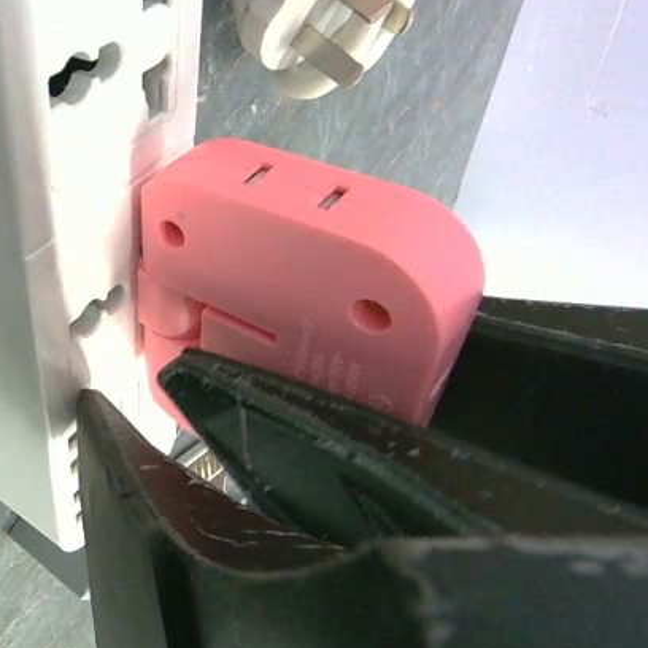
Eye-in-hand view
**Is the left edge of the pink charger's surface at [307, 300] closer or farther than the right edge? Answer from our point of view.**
Farther.

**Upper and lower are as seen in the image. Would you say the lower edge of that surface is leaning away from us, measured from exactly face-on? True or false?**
True.

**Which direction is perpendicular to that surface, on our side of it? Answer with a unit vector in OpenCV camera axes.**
x=-0.46, y=0.53, z=-0.71

